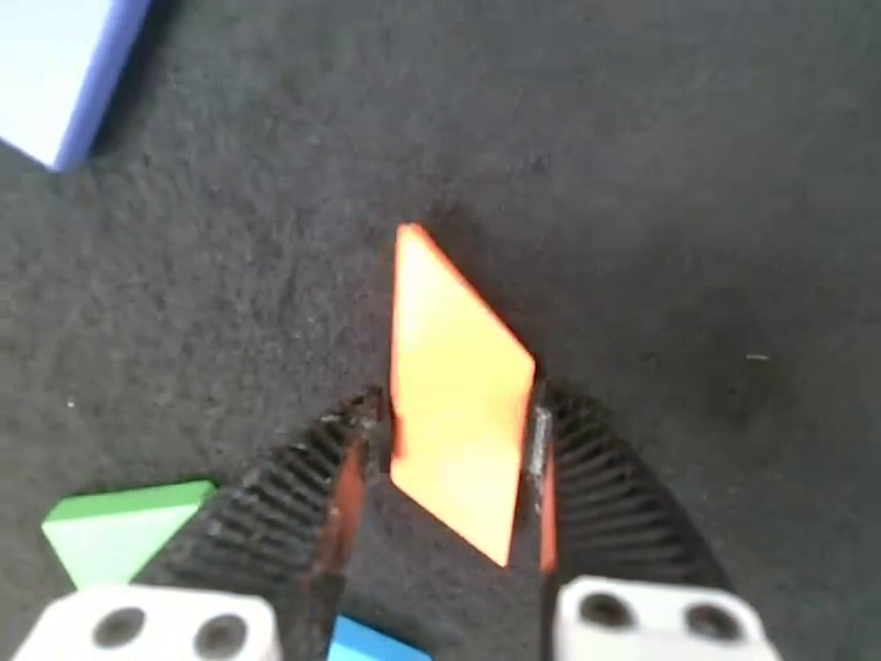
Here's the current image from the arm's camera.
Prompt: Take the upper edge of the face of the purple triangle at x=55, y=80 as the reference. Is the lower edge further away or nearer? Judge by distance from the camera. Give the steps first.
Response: Normal (right, down, forward): [-0.01, 0.46, -0.89]
Result: Further away

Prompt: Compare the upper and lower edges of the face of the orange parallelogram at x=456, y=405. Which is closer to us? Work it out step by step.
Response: Normal (right, down, forward): [-0.02, 0.46, -0.89]
Result: Upper

